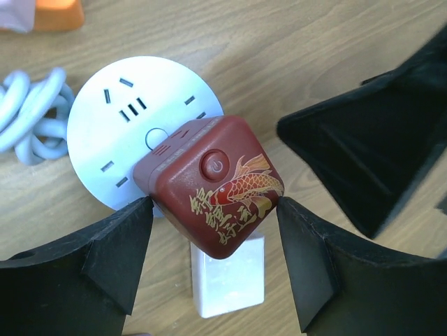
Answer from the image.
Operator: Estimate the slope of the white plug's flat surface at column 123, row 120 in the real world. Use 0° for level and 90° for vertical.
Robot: 5 degrees.
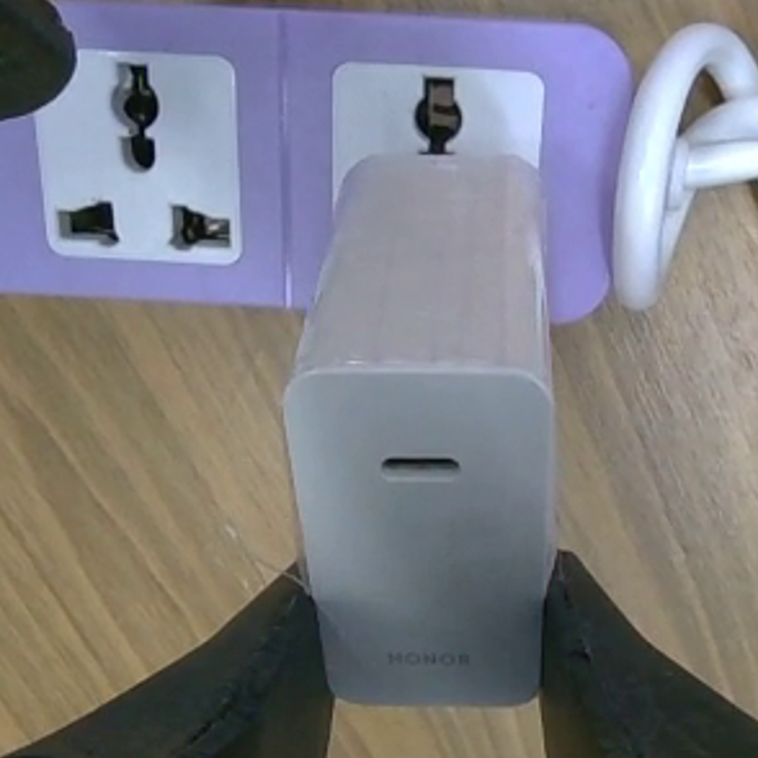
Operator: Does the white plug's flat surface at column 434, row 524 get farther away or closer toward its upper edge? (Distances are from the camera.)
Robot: Closer.
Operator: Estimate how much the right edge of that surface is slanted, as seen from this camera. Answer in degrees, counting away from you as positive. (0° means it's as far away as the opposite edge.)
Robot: -5
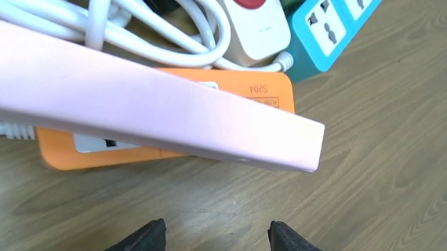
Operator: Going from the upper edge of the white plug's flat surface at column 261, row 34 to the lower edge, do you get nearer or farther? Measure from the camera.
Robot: Nearer.
